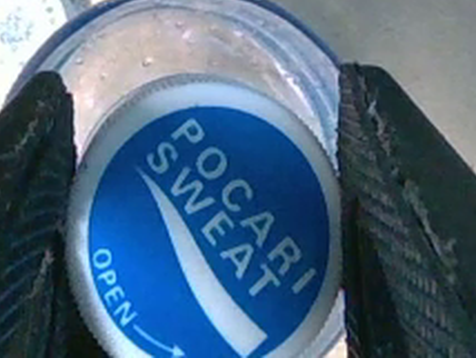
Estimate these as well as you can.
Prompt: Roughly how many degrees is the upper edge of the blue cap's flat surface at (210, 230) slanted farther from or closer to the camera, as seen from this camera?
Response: closer to the camera by 6°

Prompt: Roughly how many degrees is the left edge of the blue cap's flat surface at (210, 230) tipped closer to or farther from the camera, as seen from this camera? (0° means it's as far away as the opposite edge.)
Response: closer to the camera by 6°

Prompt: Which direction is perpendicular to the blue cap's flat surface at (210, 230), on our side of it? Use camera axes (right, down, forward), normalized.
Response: [0.13, 0.05, -0.99]

